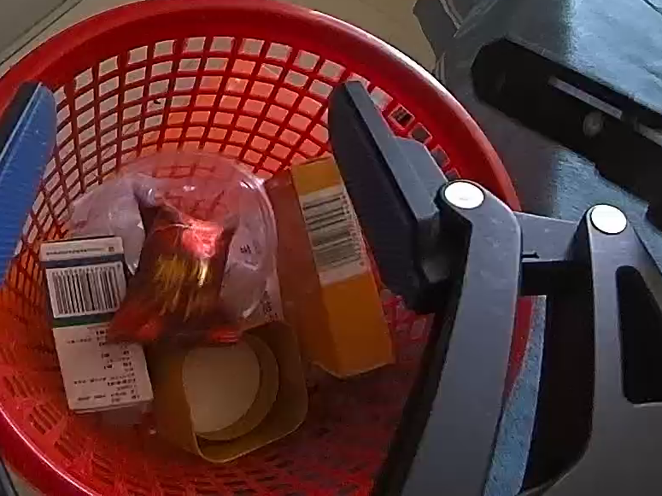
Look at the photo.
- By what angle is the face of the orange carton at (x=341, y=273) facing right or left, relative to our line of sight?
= right by 19°
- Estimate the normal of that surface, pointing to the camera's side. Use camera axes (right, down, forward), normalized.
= x=0.31, y=-0.02, z=-0.95
